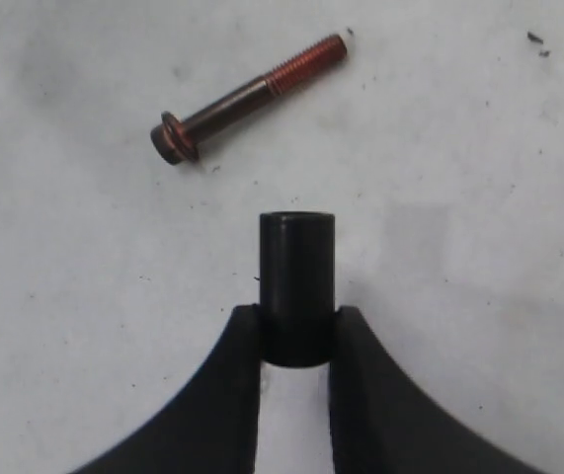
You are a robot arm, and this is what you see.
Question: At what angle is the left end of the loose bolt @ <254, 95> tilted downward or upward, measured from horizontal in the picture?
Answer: 30° down

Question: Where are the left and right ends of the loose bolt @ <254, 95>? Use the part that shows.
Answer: <156, 150> and <354, 38>

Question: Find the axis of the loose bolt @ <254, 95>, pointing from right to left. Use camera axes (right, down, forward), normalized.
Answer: x=-0.87, y=0.48, z=0.09

